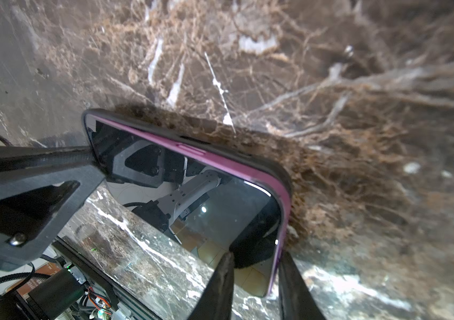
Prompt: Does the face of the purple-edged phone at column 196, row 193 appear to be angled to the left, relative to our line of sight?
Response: Yes.

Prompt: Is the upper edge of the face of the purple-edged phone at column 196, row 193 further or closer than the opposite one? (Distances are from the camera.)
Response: Closer.

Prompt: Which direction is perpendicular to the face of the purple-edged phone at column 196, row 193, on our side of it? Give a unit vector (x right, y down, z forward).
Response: [-0.57, 0.40, -0.72]

